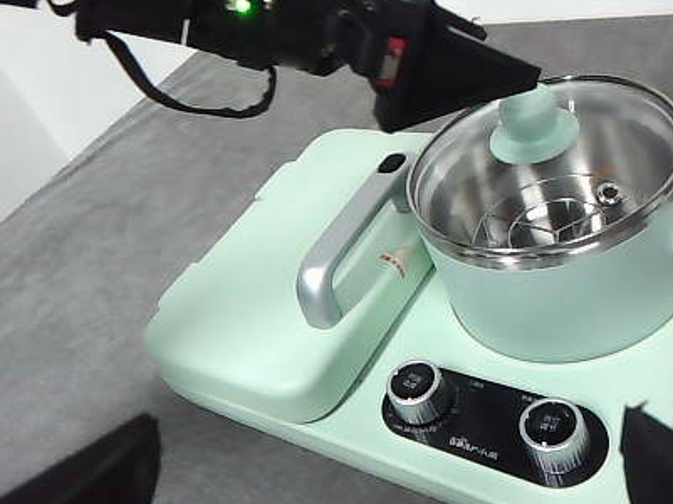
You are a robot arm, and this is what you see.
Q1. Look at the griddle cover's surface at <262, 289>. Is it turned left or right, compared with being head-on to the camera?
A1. Left

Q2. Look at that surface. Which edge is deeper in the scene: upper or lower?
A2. Upper

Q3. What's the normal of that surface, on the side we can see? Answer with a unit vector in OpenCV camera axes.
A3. (-0.37, -0.70, -0.61)

